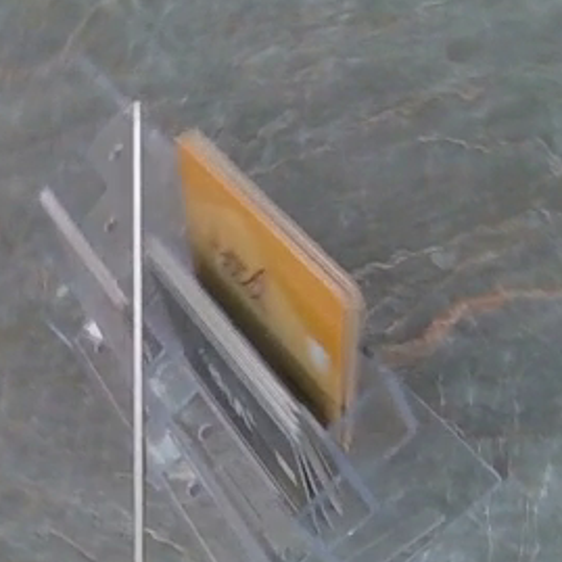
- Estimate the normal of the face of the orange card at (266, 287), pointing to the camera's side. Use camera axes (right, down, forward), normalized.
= x=-0.86, y=0.33, z=-0.40
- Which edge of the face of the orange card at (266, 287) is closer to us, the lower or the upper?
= upper
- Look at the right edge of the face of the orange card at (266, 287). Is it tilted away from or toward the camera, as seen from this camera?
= toward
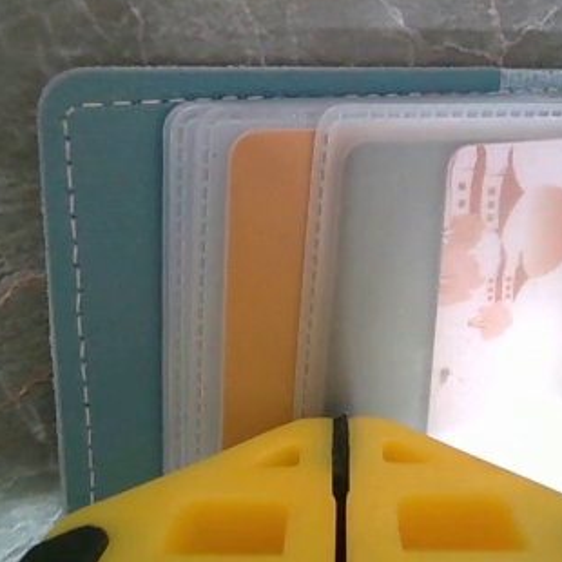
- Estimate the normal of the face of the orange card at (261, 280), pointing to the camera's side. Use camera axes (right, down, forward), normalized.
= x=0.20, y=0.42, z=-0.88
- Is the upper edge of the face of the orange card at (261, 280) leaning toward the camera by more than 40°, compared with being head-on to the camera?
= no
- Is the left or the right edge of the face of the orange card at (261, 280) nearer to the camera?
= left
